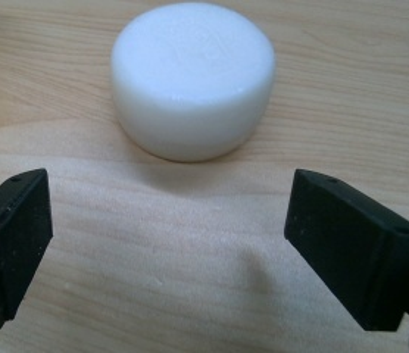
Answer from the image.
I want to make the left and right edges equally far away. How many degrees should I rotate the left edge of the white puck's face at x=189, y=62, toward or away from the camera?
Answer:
Turn it away from the camera by 8°.
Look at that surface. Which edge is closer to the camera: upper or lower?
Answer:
Lower.
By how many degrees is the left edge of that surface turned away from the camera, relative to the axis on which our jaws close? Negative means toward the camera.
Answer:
2
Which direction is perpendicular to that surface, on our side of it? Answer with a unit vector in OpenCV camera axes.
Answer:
x=0.15, y=-0.48, z=-0.87
